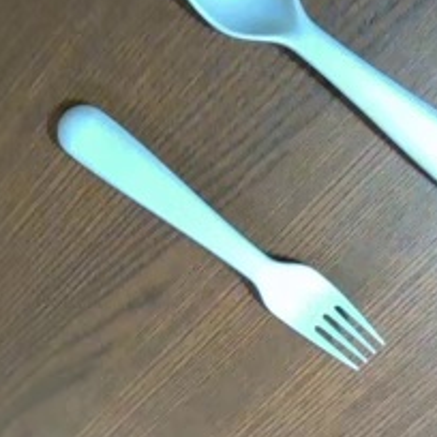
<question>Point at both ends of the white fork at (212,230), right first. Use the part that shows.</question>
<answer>(373,354) and (63,115)</answer>
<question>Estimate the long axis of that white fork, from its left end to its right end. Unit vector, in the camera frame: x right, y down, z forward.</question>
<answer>[0.76, 0.60, 0.26]</answer>
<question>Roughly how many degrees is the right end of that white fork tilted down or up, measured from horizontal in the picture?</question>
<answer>38° down</answer>
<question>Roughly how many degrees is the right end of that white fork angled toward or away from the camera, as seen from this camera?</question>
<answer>16° away from the camera</answer>
